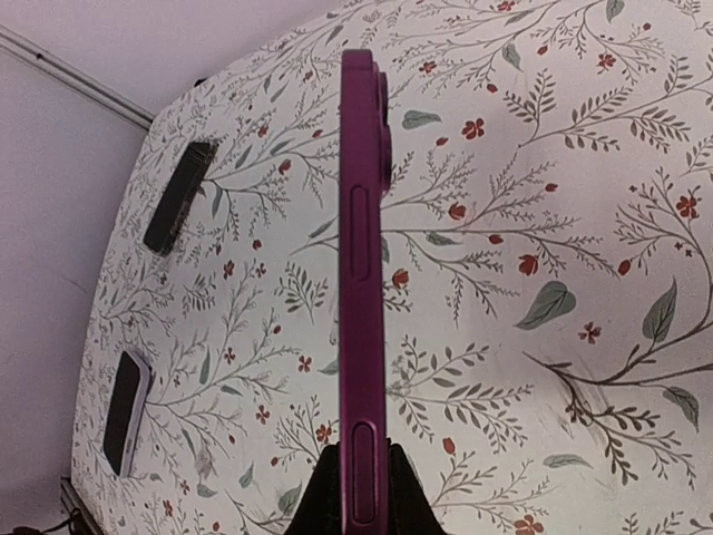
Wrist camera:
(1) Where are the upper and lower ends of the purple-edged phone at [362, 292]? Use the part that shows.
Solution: [361, 50] and [361, 534]
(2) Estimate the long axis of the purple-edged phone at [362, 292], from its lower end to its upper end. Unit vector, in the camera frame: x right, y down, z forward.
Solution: [0.00, -0.98, 0.21]
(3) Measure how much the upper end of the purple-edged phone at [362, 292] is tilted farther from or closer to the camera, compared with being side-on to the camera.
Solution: 13 degrees farther
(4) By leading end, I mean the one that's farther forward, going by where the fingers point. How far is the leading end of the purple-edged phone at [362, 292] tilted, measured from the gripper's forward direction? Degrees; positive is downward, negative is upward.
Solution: -52
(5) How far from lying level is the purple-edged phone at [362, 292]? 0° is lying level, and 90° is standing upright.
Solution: 7 degrees
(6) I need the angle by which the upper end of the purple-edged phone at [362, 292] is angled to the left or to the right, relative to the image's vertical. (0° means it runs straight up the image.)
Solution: 0 degrees
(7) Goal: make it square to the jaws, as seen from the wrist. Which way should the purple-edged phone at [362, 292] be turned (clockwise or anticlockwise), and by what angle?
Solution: Turn it 2 degrees anticlockwise
